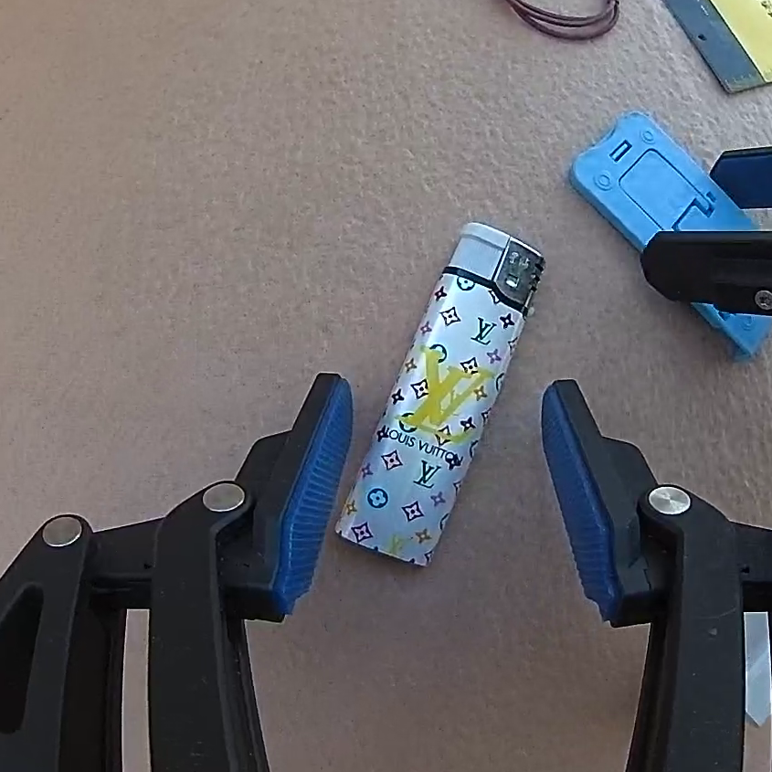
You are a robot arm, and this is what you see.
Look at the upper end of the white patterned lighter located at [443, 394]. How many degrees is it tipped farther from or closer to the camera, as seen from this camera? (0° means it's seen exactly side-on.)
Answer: 5 degrees farther from the camera
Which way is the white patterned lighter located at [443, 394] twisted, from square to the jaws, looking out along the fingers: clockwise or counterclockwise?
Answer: clockwise
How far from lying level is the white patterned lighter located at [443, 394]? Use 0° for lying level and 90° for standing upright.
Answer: 1 degree
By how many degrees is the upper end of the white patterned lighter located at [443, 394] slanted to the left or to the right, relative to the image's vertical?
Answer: 21 degrees to the right
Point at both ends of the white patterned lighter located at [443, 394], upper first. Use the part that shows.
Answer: [504, 232] and [380, 553]
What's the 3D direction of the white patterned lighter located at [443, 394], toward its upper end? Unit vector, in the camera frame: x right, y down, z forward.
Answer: x=0.38, y=-0.92, z=0.06
